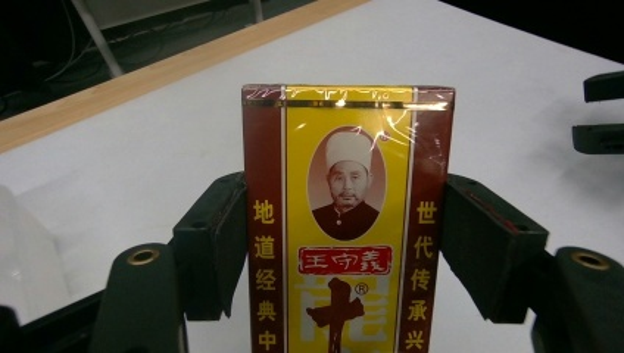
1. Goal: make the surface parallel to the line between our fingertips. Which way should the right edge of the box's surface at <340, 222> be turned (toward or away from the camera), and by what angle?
0 deg
